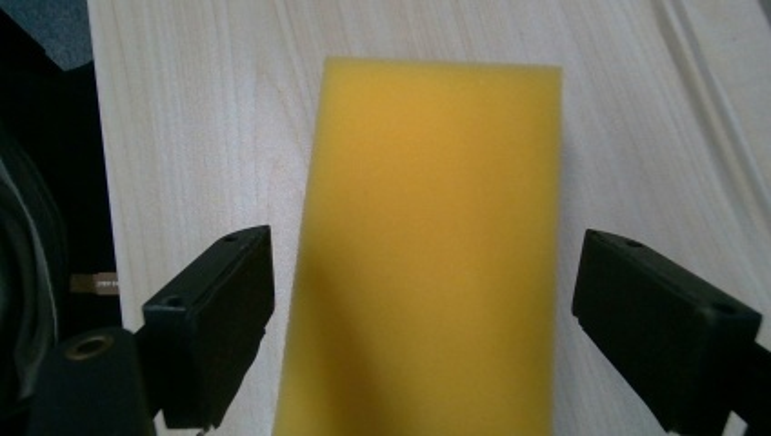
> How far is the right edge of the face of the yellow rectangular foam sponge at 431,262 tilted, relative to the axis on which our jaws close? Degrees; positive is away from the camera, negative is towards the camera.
-5
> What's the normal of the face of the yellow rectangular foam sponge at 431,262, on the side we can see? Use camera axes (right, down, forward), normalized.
x=-0.08, y=-0.16, z=-0.98
